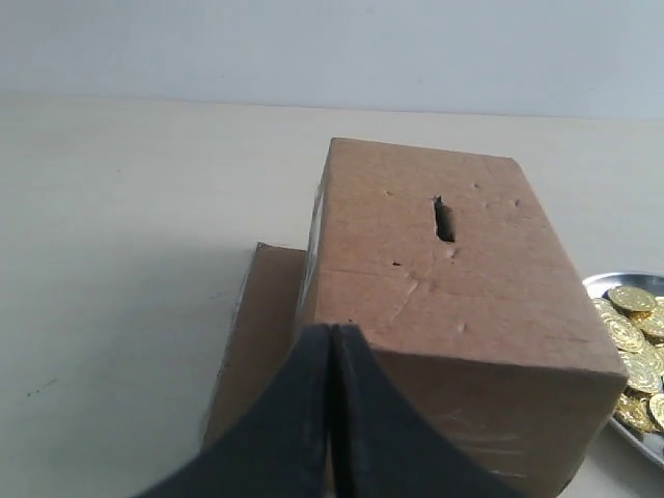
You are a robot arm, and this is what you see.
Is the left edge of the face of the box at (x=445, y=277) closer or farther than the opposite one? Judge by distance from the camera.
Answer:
closer
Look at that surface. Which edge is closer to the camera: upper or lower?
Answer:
lower
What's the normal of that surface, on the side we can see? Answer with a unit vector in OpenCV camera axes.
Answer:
(0.10, -0.78, -0.61)
